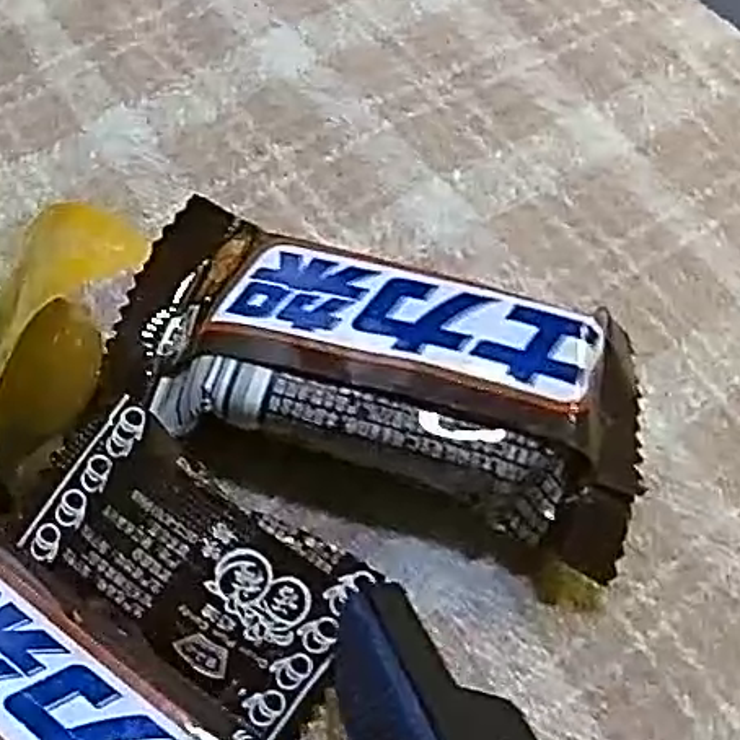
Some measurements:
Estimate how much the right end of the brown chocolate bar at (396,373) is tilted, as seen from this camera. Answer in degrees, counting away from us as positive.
-6
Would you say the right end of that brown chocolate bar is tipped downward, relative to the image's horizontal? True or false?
true
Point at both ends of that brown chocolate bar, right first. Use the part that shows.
(656,466) and (132,283)
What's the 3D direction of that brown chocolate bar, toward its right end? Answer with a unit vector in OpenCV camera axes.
(0.94, 0.32, -0.13)
